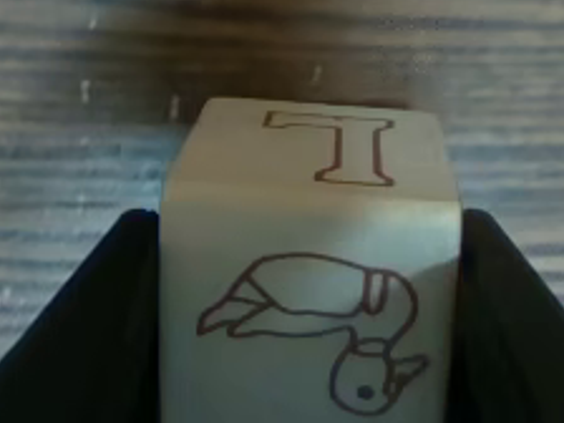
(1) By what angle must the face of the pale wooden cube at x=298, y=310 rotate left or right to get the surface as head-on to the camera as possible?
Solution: 0°
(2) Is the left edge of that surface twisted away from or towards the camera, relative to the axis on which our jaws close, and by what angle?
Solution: Away by 1°
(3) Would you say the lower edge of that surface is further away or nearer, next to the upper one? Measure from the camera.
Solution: Further away
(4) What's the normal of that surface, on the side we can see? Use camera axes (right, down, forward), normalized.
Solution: [-0.01, 0.36, -0.93]
